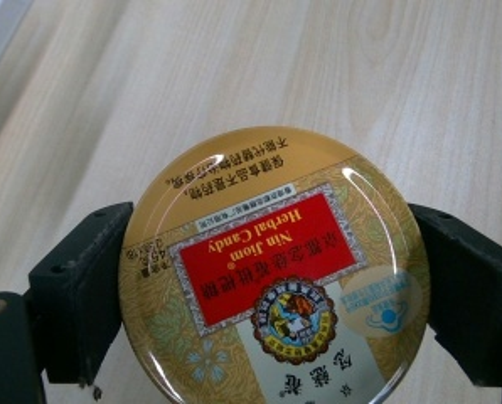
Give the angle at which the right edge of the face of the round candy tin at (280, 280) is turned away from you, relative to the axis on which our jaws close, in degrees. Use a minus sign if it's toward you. 1
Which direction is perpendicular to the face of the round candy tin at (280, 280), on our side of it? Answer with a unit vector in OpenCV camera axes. (0.06, -0.19, -0.98)
